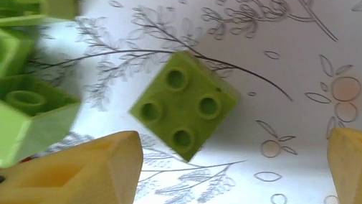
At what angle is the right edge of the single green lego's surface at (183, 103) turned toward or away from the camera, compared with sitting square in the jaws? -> 2 degrees toward.
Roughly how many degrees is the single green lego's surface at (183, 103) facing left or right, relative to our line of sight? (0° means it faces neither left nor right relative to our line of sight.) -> 12 degrees left.
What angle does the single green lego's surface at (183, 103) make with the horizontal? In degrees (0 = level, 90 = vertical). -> 2 degrees.
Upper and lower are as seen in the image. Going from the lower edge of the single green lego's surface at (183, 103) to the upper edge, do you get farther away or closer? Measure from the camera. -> Closer.
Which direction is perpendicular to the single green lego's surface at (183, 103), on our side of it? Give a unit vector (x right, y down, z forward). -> [-0.22, 0.17, -0.96]
